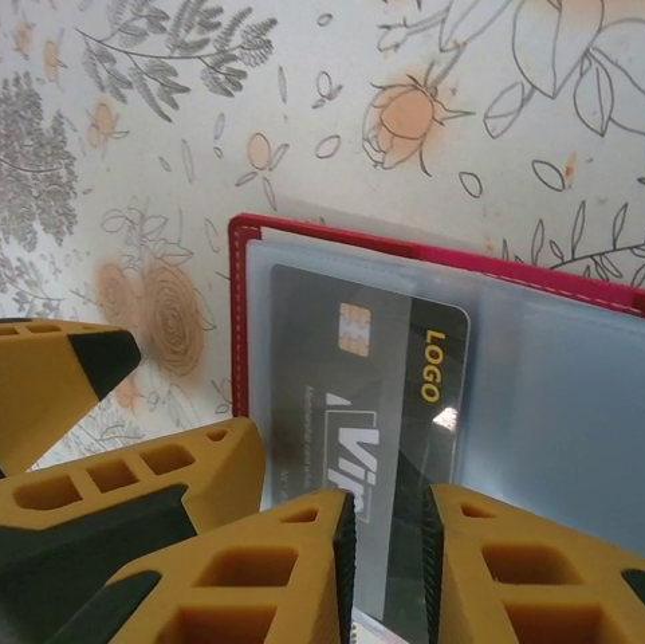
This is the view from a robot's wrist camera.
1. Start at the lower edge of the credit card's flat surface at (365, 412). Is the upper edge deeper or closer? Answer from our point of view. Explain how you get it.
Normal (right, down, forward): (-0.70, 0.19, -0.69)
Result: Closer
